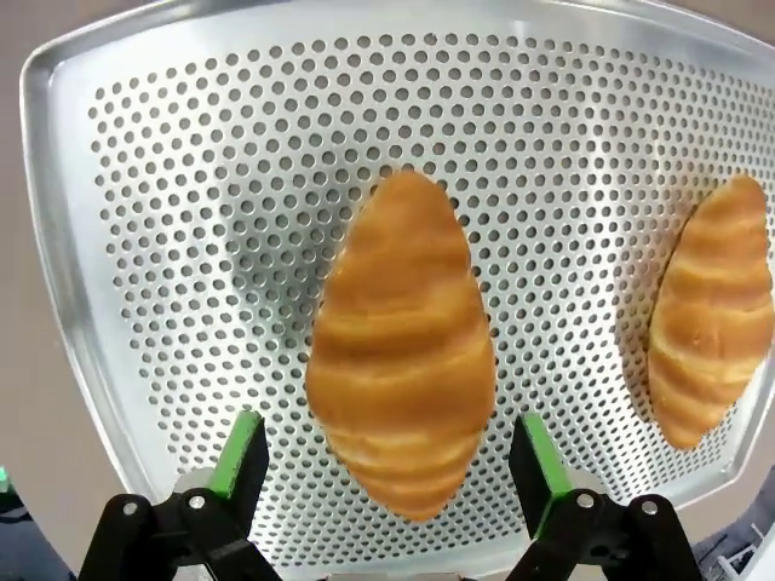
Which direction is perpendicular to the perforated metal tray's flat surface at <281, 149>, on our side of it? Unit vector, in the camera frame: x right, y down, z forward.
x=0.11, y=0.30, z=-0.95
